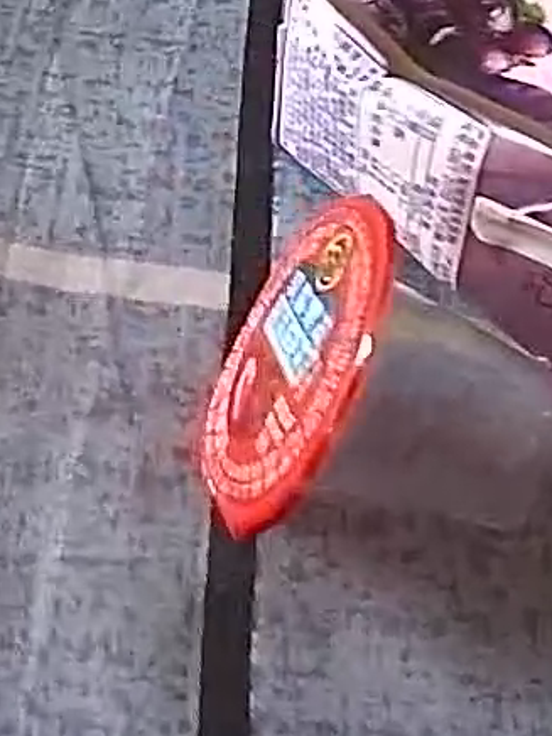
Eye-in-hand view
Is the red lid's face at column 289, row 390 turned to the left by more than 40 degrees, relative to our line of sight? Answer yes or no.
yes
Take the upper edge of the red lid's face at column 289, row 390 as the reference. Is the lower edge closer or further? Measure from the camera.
closer
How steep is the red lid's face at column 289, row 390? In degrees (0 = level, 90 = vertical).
67 degrees
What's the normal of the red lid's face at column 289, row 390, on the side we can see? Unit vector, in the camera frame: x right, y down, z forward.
[-0.83, -0.28, -0.48]
